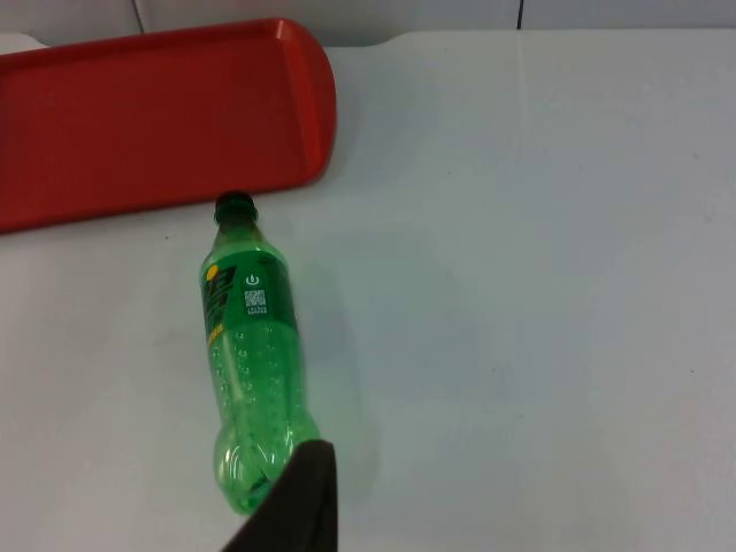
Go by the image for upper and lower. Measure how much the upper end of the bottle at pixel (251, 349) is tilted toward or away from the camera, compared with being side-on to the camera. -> Away from the camera by 35°.
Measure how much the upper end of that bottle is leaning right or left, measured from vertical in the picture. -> Left by 5°.
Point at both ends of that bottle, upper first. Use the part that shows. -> (236, 192) and (266, 511)
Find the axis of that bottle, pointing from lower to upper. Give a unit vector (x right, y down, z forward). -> [-0.18, -0.78, 0.60]
